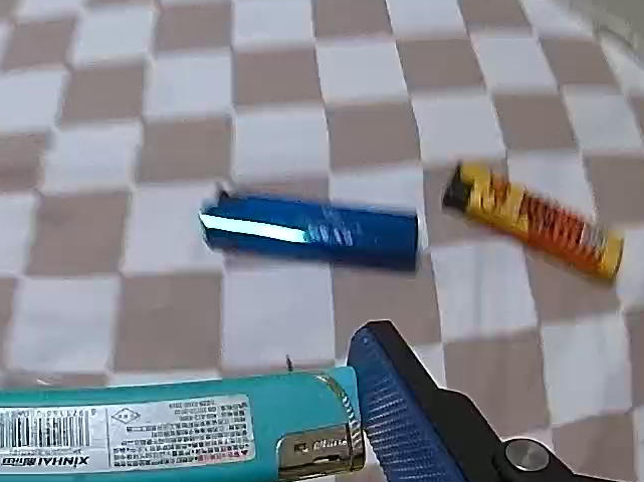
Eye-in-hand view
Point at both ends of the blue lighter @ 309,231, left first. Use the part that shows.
200,215 and 418,247
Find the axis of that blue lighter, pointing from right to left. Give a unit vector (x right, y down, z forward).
[-0.99, -0.15, -0.02]
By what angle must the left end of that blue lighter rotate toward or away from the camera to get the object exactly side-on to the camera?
0 deg
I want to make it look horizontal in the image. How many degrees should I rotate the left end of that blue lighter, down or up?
turn it 8 deg down
